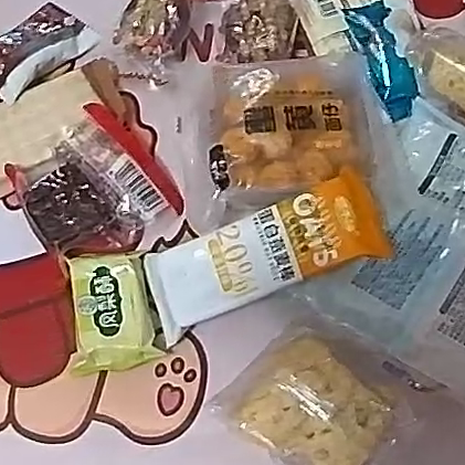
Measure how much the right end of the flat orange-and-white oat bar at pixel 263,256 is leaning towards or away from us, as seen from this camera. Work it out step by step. Ends: right 375,204; left 150,303
Axis, left to right (right, down, forward): [0.89, -0.40, -0.23]
Result: Towards us by 12°.
